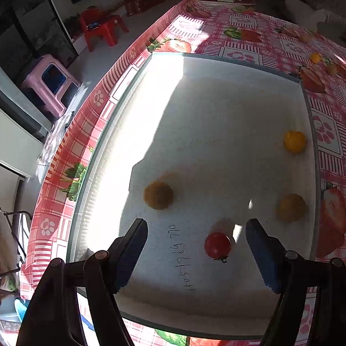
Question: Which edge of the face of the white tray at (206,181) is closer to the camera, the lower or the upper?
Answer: The lower edge

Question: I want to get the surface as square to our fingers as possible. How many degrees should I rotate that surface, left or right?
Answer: Turn it 2 deg right

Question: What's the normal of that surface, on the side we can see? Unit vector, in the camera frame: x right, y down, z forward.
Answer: x=-0.14, y=-0.33, z=-0.93

